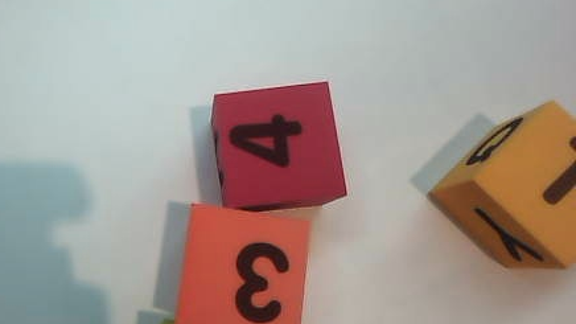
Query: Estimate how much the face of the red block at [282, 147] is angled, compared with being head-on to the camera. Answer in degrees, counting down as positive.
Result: -10
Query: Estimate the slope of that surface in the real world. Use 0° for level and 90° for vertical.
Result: 1°
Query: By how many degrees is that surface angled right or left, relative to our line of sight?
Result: Right by 7°
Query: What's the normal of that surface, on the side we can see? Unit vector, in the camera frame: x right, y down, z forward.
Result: [0.14, -0.15, -0.98]
